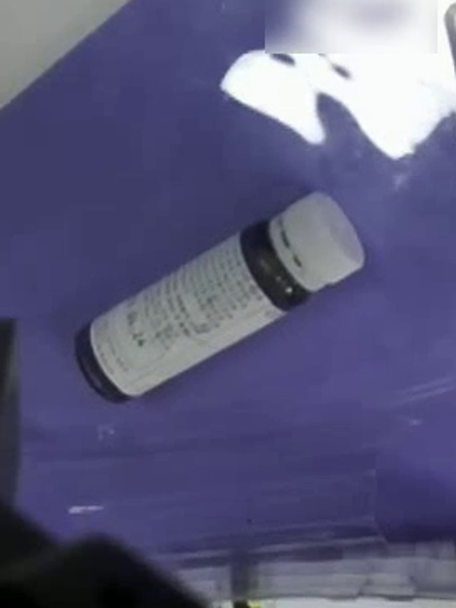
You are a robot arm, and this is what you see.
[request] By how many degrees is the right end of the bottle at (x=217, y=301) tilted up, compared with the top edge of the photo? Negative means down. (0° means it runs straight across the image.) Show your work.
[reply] Ends: right (x=349, y=220); left (x=87, y=381)
Result: 32
